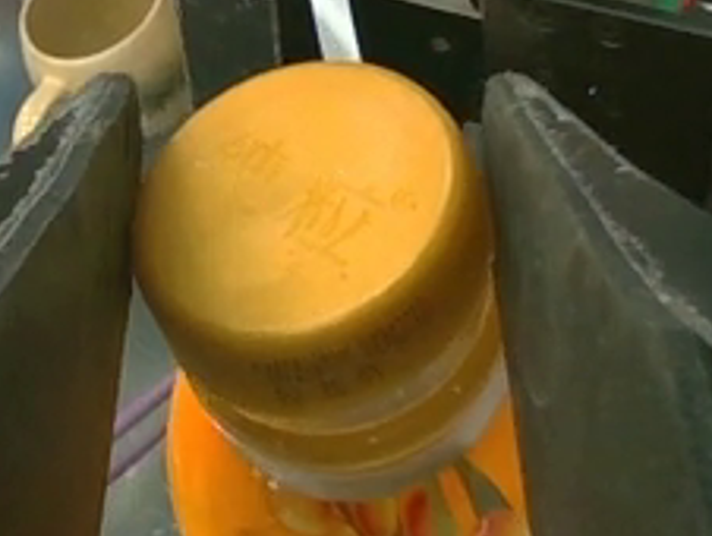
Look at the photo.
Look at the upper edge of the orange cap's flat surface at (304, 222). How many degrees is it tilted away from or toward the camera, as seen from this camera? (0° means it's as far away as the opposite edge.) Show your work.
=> Normal (right, down, forward): x=-0.17, y=-0.49, z=-0.85
Result: Away from the camera by 32 deg.
